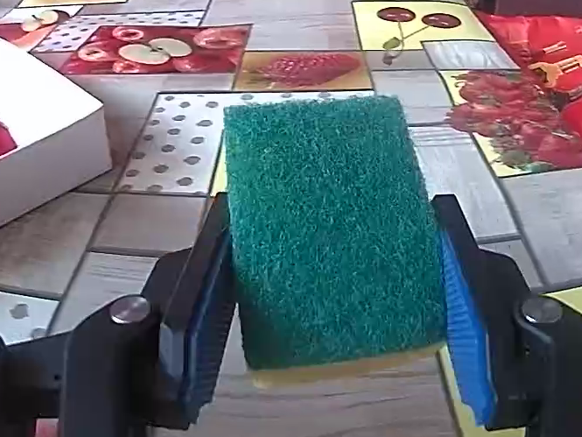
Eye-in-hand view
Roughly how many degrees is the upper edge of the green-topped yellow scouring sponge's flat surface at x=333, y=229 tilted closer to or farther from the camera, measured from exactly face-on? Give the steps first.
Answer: Normal (right, down, forward): [-0.02, -0.38, -0.93]
Result: farther by 21°
